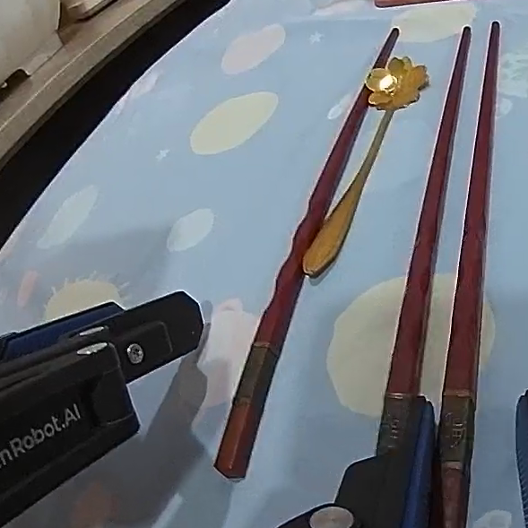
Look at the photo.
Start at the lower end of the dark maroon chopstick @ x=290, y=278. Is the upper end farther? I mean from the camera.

yes

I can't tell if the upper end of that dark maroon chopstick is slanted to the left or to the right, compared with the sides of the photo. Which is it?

right

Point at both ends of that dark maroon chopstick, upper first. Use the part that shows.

x=370, y=85 and x=226, y=476

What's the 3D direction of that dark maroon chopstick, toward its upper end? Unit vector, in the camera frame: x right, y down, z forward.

[0.32, -0.75, 0.58]

